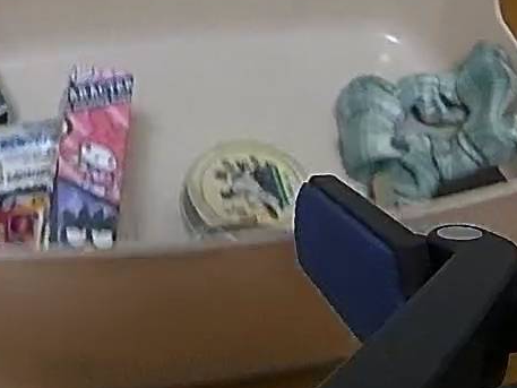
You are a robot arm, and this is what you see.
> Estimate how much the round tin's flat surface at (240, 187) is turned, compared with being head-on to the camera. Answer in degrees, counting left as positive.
-9
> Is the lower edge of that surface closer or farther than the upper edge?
Closer
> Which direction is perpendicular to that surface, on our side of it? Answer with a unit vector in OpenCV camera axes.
x=0.14, y=-0.64, z=-0.76
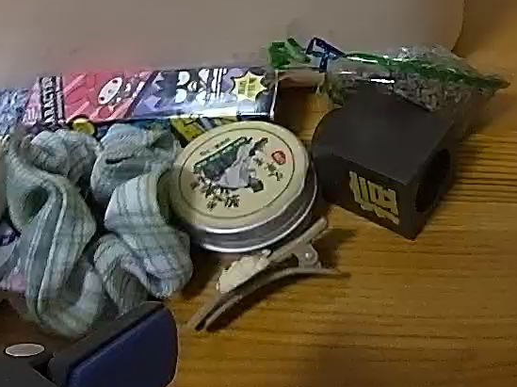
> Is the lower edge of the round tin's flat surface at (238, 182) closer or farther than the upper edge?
Closer
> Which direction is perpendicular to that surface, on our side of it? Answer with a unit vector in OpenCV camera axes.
x=-0.20, y=-0.63, z=-0.75
